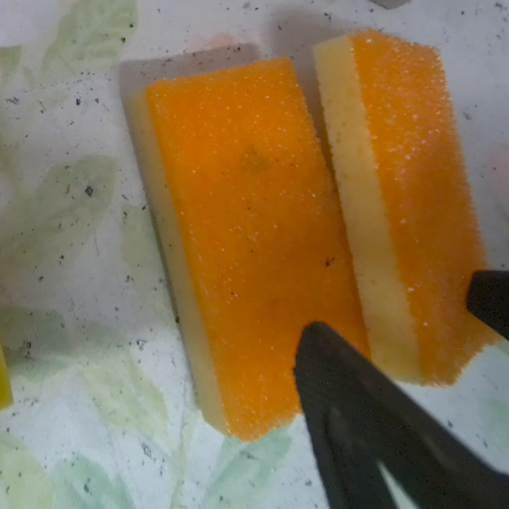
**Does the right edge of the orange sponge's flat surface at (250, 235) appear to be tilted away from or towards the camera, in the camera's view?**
away from the camera

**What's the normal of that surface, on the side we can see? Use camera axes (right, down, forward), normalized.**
x=0.57, y=0.03, z=-0.82

